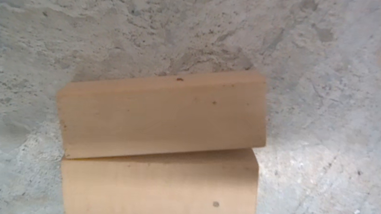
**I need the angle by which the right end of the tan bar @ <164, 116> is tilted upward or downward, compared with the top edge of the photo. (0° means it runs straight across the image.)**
3° up

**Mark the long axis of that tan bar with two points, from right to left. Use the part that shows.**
<268, 110> and <57, 123>

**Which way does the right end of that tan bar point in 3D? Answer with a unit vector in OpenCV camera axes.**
[1.00, -0.06, -0.02]

